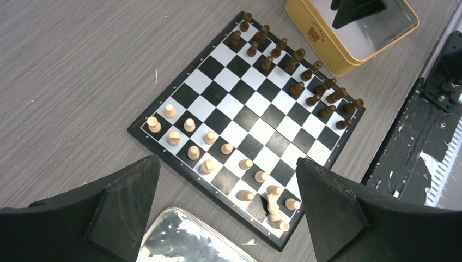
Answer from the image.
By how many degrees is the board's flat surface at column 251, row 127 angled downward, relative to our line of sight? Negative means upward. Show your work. Normal (right, down, forward): [0.18, -0.23, -0.96]
Result: -15
